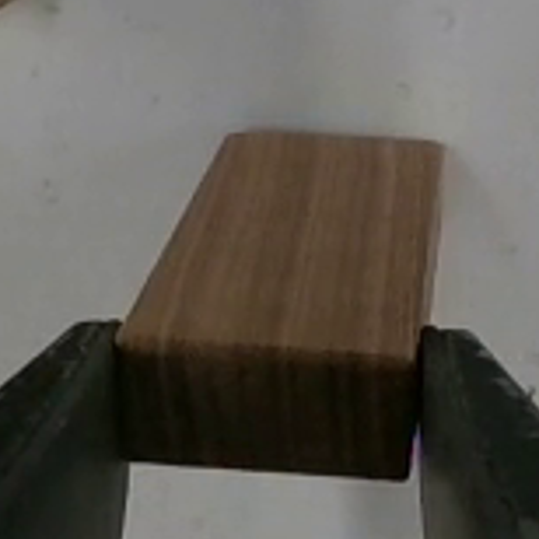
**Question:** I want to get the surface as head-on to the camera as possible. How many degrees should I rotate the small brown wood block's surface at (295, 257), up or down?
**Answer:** Turn it 63 degrees down.

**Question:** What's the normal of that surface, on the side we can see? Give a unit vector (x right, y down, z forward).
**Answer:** x=0.01, y=-0.89, z=-0.46

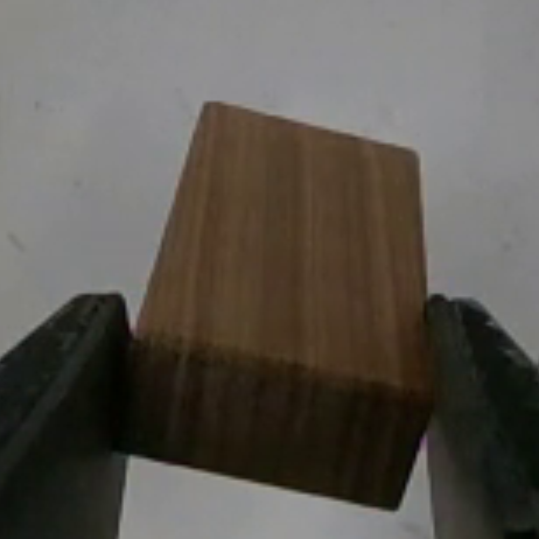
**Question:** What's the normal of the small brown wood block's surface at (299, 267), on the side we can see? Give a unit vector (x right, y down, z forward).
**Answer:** x=0.19, y=-0.84, z=-0.50

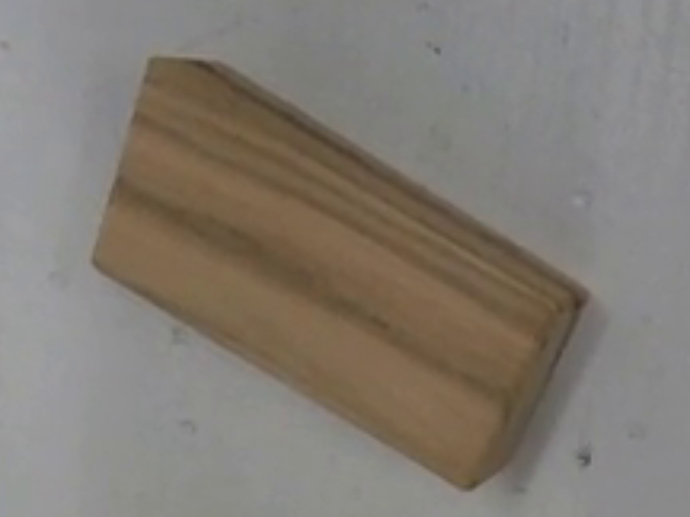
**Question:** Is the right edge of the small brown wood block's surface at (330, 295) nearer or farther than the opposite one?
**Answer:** Nearer.

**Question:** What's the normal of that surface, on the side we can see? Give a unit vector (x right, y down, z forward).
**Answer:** x=-0.43, y=0.08, z=-0.90

